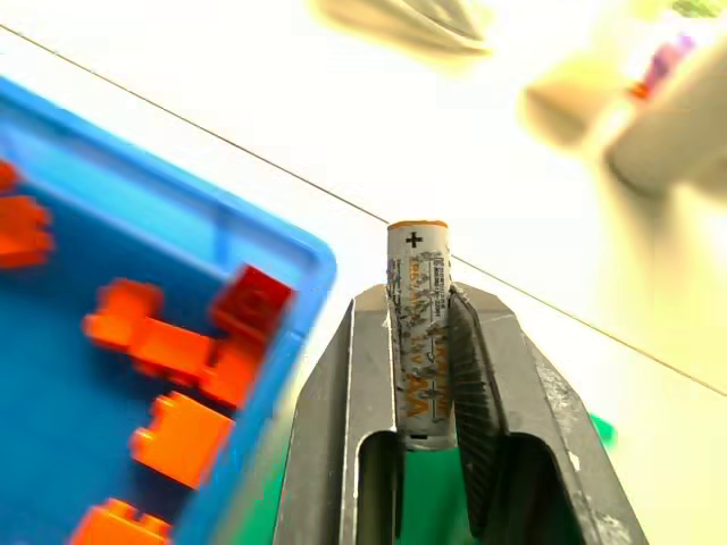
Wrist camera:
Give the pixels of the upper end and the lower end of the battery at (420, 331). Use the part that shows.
(417, 221) and (423, 449)
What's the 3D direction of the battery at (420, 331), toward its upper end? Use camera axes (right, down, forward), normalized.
x=0.00, y=-0.97, z=0.26
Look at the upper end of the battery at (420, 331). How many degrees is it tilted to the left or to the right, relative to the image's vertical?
2° left
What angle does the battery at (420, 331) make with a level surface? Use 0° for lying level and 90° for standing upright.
14°
